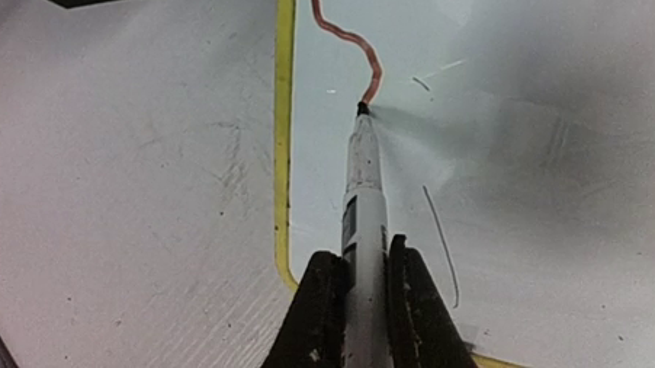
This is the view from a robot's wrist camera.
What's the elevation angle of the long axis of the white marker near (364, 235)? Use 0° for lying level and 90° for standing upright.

37°

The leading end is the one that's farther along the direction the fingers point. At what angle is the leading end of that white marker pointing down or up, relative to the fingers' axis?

8° down

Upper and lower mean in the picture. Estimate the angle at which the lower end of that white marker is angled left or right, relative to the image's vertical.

1° right

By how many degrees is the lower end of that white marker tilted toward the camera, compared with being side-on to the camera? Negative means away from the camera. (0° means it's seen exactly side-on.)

51

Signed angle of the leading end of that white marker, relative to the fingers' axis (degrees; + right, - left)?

-1

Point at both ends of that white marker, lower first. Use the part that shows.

(367, 367) and (362, 102)

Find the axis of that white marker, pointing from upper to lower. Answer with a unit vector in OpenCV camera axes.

(-0.05, 0.61, -0.79)

